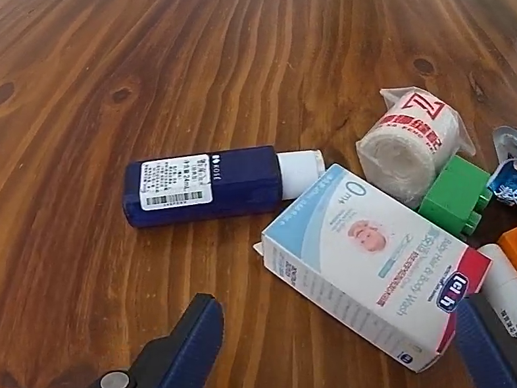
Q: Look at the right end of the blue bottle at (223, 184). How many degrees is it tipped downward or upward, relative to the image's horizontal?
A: upward by 8 degrees
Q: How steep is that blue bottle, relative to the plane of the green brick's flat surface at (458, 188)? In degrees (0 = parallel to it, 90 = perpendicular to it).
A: 3 degrees
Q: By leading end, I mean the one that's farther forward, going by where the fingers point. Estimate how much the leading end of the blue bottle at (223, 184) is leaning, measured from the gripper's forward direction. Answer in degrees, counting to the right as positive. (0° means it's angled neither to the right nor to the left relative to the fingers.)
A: 74
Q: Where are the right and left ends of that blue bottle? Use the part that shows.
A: (325, 171) and (121, 198)
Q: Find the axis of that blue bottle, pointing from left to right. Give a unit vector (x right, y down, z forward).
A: x=0.99, y=-0.13, z=0.08
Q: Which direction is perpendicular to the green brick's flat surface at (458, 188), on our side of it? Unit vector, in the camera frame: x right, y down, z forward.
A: x=-0.06, y=-0.61, z=-0.79
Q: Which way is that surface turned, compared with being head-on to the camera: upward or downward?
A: upward
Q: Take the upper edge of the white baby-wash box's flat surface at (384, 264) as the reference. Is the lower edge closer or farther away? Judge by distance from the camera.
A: closer
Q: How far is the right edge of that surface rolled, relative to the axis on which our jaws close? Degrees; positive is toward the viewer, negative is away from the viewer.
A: -5
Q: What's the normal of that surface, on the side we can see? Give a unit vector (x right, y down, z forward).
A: x=-0.05, y=-0.61, z=-0.79
